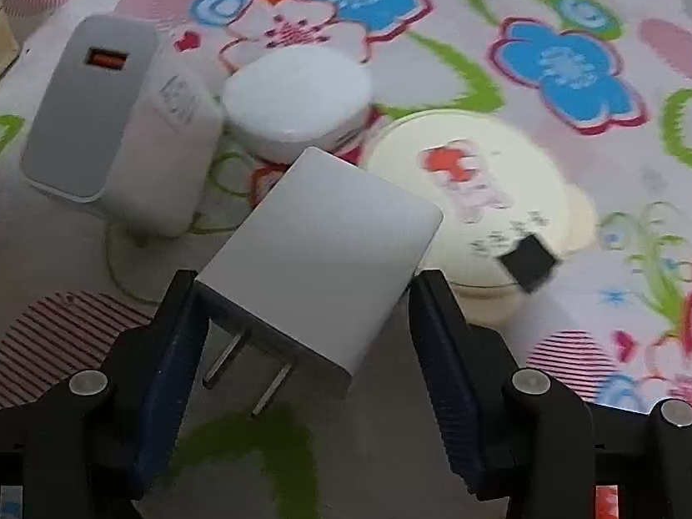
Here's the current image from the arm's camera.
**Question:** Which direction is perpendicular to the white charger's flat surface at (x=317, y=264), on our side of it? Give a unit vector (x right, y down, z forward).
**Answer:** (0.08, -0.47, -0.88)

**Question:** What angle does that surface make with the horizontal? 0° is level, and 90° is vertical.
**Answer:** 3°

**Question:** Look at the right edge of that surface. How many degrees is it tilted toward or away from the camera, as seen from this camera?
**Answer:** away by 2°

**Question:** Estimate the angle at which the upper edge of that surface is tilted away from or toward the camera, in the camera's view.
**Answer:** away by 27°

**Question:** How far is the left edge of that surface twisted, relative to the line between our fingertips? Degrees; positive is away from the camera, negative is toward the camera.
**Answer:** -1

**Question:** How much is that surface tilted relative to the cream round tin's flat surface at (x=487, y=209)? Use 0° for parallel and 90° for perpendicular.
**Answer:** 2°

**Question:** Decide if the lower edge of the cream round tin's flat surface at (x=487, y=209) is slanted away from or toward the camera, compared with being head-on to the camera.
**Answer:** toward

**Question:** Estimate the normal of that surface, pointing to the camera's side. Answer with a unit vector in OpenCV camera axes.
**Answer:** (0.07, -0.49, -0.87)

